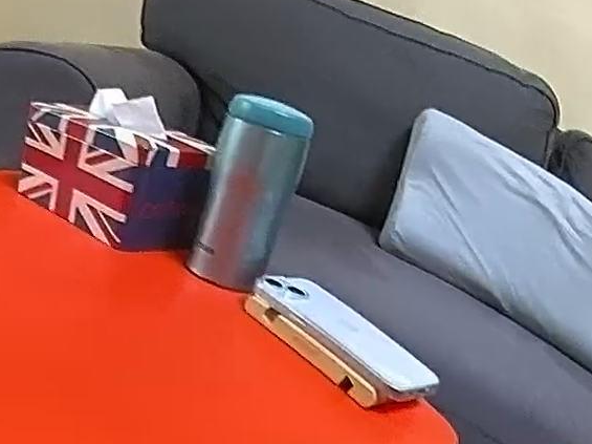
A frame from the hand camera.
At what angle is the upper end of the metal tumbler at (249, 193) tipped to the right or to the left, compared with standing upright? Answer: left by 4°
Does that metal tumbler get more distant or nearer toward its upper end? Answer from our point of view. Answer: nearer
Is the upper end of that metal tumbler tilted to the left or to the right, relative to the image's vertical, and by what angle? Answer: right by 13°
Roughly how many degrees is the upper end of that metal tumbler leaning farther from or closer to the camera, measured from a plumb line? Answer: farther by 1°
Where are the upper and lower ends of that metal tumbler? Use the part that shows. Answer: (271, 100) and (226, 287)
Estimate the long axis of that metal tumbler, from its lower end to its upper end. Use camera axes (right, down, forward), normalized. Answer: (0.29, -0.93, -0.21)
